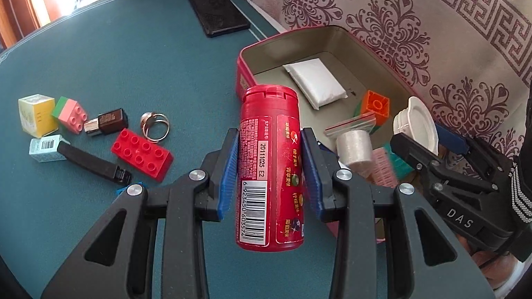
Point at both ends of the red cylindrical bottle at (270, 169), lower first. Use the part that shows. (270, 252) and (270, 84)
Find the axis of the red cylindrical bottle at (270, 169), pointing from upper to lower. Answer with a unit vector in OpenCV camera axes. (-0.01, 0.97, -0.24)
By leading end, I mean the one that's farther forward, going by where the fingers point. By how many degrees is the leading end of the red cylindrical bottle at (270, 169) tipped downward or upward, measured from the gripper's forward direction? 42° up.
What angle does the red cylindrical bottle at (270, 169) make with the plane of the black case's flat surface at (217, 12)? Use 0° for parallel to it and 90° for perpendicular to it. 8°.
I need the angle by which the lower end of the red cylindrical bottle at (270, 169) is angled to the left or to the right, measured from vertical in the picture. 0°.
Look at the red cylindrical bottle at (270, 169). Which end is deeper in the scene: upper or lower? Upper.
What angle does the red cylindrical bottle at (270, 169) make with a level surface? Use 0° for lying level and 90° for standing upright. 9°.
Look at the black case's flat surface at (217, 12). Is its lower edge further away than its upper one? No.
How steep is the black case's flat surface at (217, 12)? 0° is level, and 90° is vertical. 1°.
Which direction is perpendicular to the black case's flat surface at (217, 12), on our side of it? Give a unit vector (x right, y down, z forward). (0.12, -0.37, -0.92)
